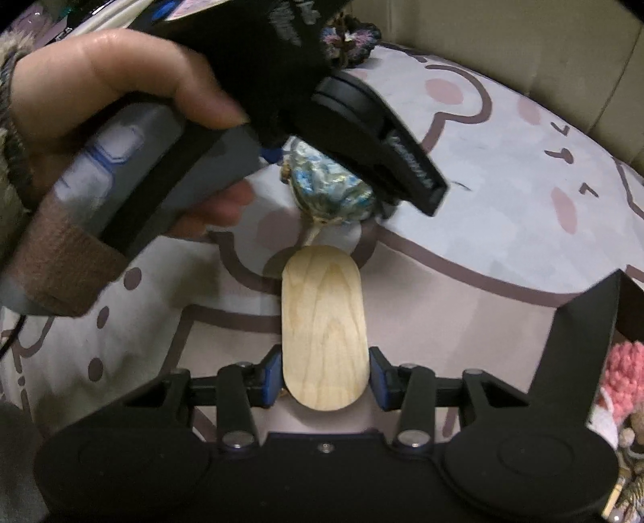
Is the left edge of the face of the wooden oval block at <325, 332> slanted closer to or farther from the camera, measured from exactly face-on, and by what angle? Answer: 1 degree closer
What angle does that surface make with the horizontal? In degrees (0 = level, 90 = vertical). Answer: 8 degrees
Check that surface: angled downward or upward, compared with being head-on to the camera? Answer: Up
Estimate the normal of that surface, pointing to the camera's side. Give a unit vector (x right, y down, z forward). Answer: [0.00, -0.51, -0.86]
